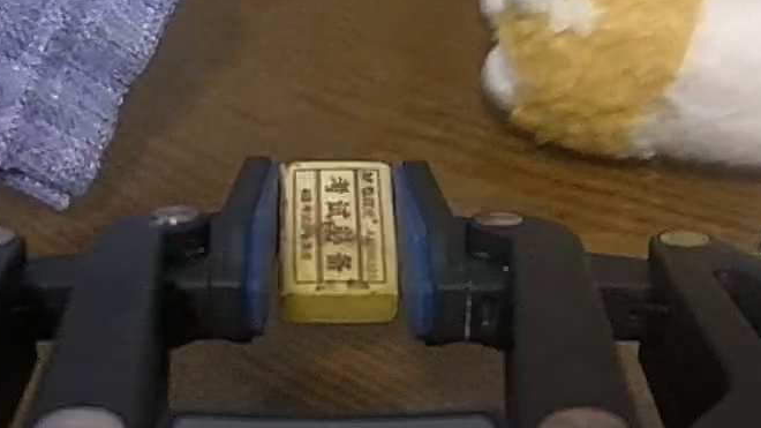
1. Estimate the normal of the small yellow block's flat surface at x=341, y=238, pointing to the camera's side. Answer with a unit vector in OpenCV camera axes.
x=0.04, y=-0.61, z=-0.79
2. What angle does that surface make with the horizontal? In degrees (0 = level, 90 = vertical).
6 deg
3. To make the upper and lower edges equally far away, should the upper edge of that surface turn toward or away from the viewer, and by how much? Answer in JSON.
{"turn": "toward", "degrees": 36}
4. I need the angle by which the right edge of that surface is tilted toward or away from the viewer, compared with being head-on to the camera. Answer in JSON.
{"direction": "away", "degrees": 1}
